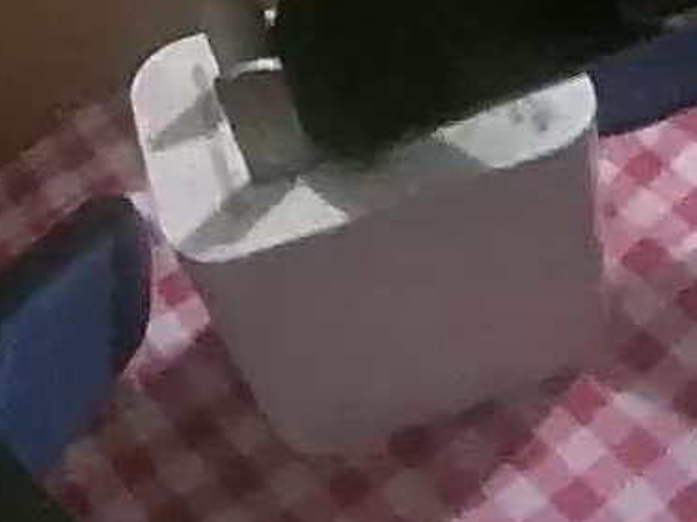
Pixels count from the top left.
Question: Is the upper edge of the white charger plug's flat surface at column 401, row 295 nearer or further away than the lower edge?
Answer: Nearer

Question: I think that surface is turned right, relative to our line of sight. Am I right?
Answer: Yes

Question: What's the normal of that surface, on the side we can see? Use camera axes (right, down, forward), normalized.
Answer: x=0.23, y=0.83, z=-0.52

